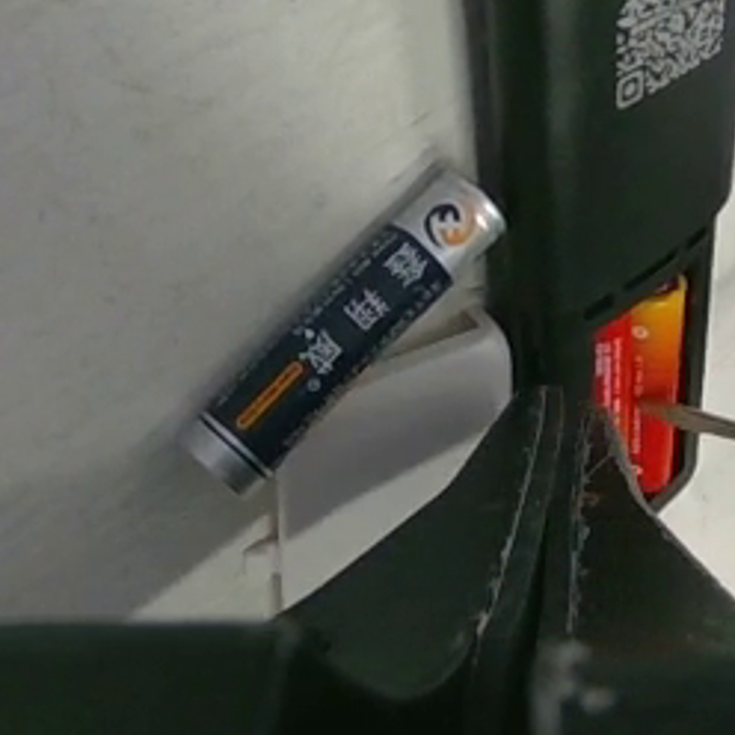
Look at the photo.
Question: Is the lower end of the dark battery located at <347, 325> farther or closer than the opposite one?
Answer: Closer.

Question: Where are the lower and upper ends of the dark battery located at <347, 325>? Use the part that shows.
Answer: <207, 466> and <481, 190>

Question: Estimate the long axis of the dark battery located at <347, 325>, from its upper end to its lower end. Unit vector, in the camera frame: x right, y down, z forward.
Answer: [-0.68, 0.71, -0.15]

